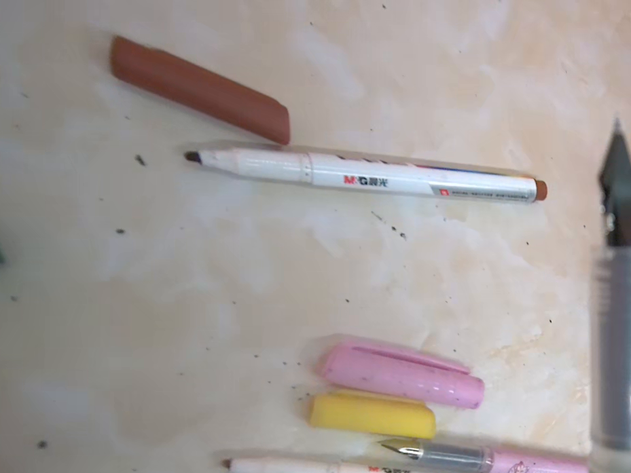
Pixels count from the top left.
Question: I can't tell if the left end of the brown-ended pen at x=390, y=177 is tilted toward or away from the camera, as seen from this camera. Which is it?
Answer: Toward.

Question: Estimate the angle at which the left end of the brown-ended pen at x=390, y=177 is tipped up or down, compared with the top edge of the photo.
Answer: 6 degrees up.

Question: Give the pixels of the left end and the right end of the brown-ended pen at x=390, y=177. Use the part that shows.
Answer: x=185, y=157 and x=545, y=192

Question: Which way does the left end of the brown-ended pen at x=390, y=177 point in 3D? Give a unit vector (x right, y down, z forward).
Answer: [-0.98, 0.07, -0.16]

